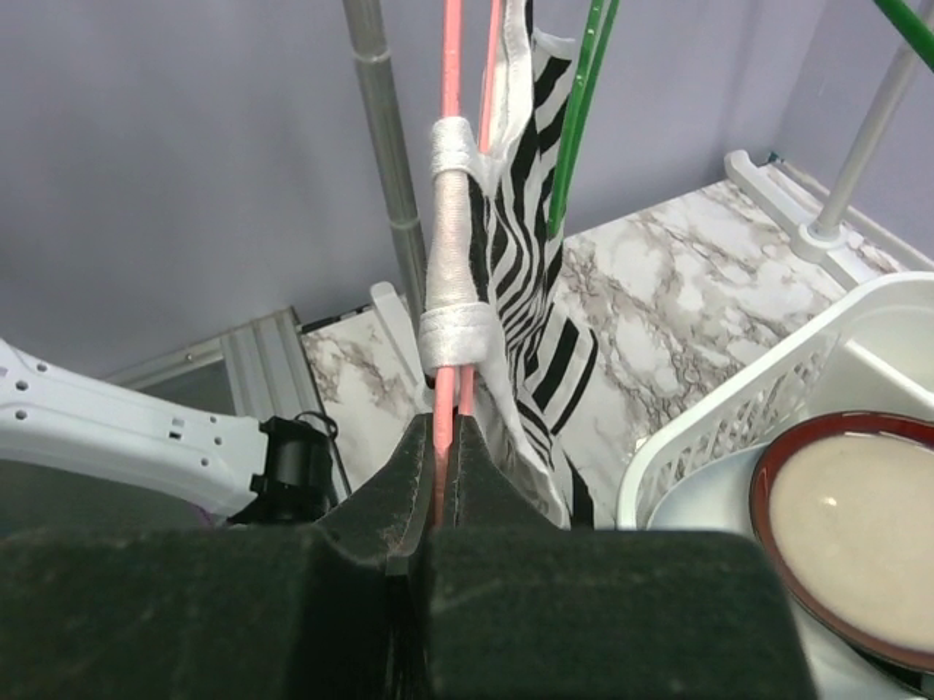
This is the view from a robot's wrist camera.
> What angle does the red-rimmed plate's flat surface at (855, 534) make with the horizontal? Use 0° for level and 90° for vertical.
8 degrees.
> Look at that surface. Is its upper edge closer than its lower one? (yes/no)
No.
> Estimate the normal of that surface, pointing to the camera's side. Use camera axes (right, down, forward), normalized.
(-0.21, -0.65, -0.74)
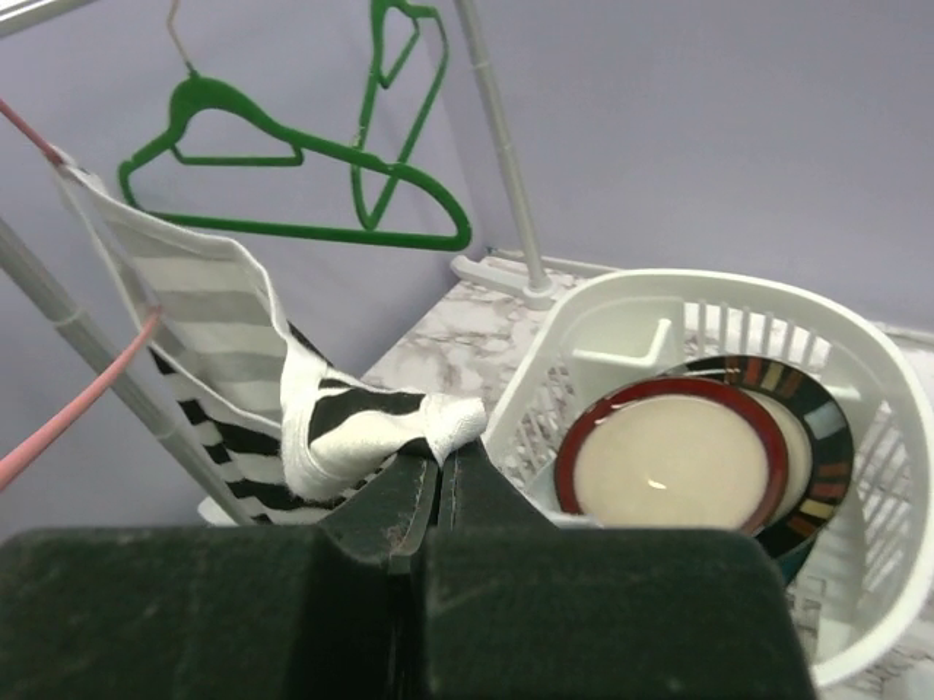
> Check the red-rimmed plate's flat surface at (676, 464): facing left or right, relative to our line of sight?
Left.
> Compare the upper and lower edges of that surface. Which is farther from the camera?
Upper.
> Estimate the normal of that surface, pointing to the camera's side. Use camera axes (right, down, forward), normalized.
(-0.41, -0.67, -0.61)
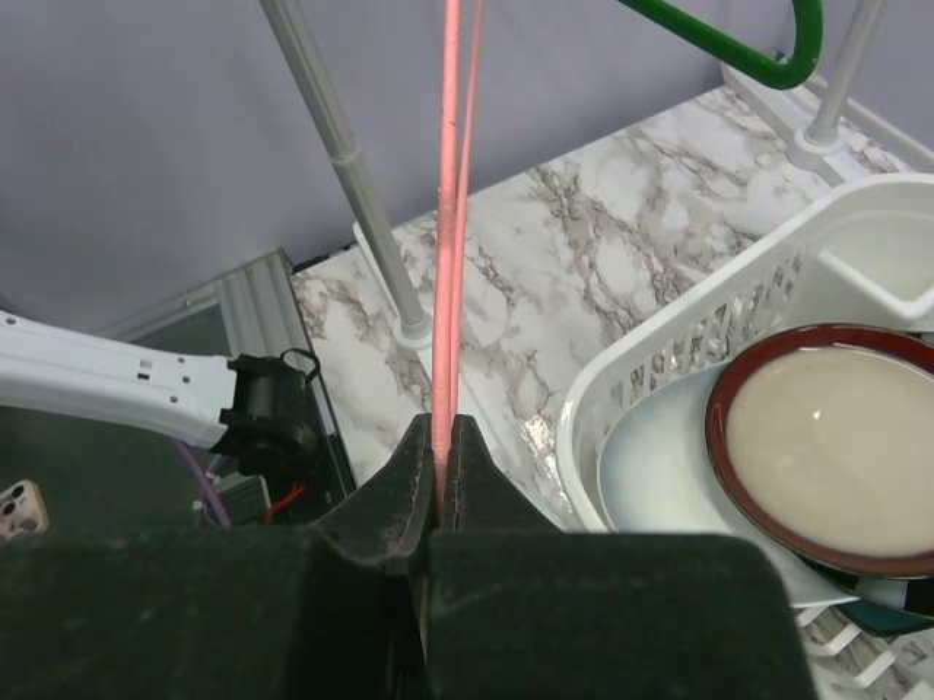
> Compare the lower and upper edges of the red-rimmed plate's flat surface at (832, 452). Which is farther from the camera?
Upper.
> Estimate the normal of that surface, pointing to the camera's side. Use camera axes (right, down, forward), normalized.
(-0.30, -0.55, -0.78)
